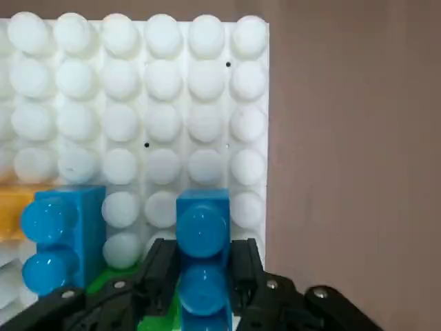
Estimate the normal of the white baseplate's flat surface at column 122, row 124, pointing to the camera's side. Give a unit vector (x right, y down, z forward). x=0.01, y=0.05, z=-1.00
